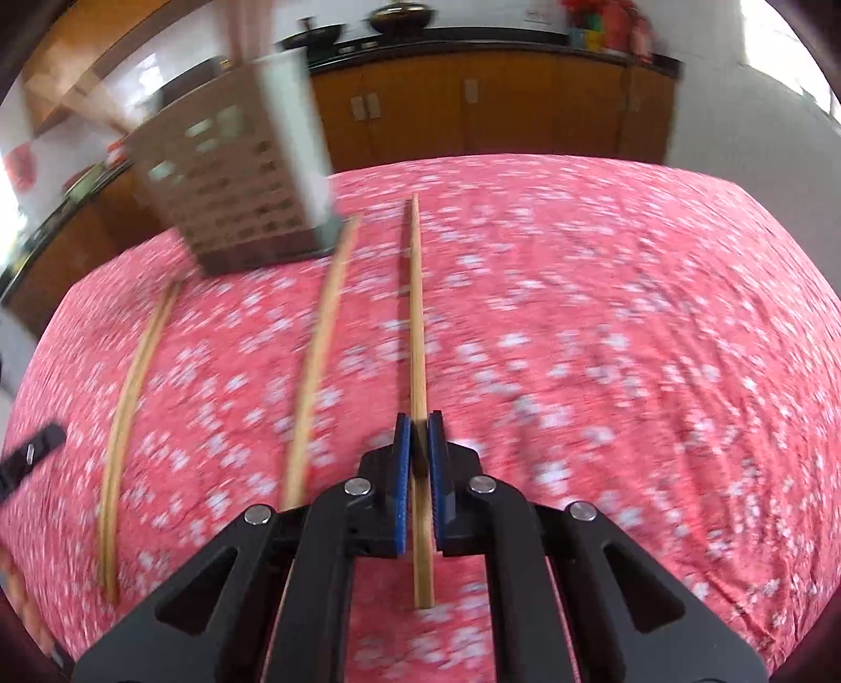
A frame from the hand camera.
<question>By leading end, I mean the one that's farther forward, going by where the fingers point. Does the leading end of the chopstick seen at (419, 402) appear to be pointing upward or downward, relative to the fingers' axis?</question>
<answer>Upward</answer>
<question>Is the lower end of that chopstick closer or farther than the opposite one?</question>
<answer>Closer</answer>
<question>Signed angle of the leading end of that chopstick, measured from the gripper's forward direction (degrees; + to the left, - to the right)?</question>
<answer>2</answer>
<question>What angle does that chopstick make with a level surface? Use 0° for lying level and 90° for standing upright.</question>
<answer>0 degrees</answer>
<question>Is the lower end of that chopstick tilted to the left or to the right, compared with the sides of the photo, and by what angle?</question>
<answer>To the right by 1 degree</answer>
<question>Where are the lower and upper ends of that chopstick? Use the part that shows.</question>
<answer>(424, 608) and (414, 193)</answer>
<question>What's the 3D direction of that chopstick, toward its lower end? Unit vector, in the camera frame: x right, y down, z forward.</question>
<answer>x=0.02, y=0.78, z=-0.62</answer>
